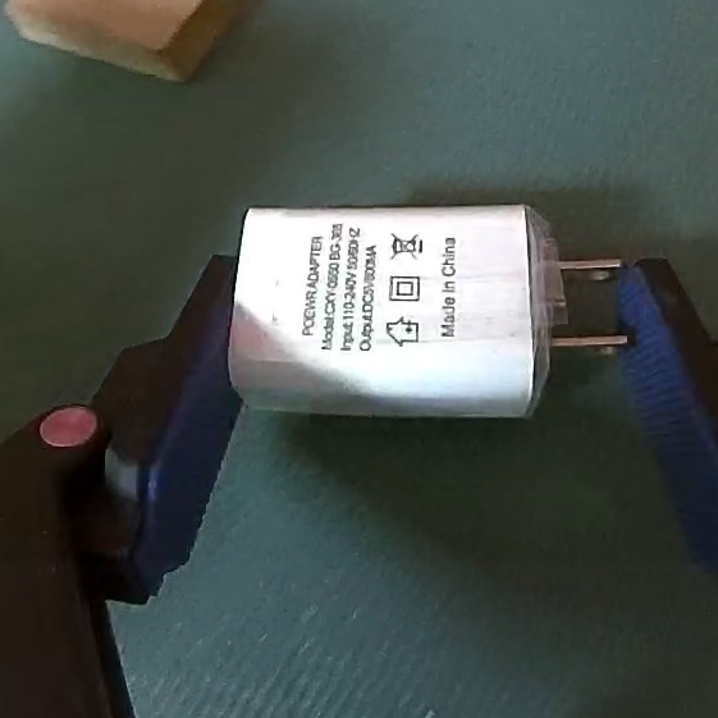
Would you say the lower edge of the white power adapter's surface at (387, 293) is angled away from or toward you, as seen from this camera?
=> toward
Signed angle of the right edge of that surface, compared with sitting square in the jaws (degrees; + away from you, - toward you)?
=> -4
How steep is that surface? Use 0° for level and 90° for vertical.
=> 7°
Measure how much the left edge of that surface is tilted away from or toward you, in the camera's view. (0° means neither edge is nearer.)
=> 7° away
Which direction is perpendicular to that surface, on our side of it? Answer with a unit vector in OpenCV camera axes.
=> [-0.15, -0.25, -0.96]
